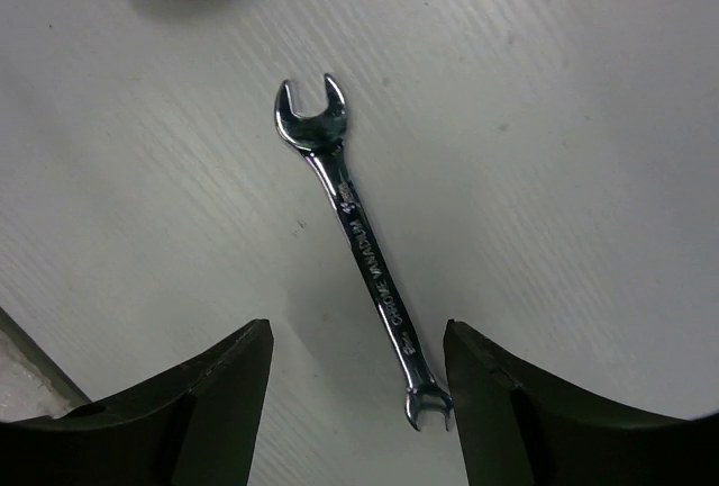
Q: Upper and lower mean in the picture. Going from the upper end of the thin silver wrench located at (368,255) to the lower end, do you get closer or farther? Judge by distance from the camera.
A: Farther.
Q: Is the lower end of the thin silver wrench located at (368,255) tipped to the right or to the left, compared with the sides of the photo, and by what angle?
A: Right by 22°.
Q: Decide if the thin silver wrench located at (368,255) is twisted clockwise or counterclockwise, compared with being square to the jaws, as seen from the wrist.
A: CCW.
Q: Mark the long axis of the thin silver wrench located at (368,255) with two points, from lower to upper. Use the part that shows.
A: (441,433) and (294,76)
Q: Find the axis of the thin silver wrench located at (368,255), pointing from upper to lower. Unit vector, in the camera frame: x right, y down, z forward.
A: (0.38, 0.91, 0.15)
